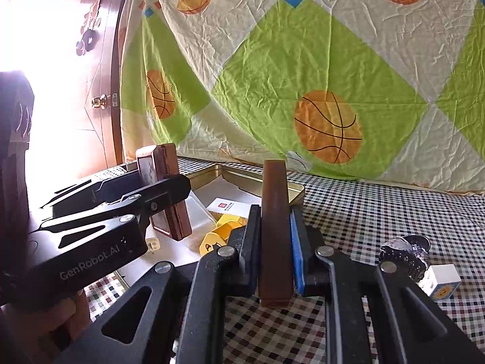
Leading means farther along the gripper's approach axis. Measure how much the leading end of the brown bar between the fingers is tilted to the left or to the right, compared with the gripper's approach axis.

Left by 1°.

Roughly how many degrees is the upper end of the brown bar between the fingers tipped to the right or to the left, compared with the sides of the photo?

Left by 2°.

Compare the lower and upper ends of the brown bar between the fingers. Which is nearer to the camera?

Lower.

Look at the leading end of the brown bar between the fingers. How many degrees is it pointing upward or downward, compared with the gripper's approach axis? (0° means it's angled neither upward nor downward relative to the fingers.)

Up by 24°.

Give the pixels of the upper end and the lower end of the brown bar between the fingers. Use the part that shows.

<272, 159> and <277, 307>

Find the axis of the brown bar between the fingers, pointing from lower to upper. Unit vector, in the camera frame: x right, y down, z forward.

[0.09, -0.71, 0.70]

